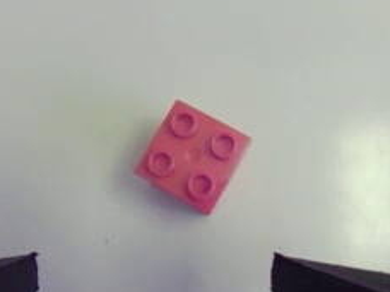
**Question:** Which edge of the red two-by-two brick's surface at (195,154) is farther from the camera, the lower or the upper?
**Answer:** The upper edge

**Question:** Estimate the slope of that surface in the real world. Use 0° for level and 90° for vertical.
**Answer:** 3 degrees

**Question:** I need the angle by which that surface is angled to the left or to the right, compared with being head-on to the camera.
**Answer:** To the left by 6 degrees

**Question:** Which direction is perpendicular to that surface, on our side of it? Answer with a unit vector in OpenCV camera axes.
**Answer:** x=-0.10, y=-0.19, z=-0.98

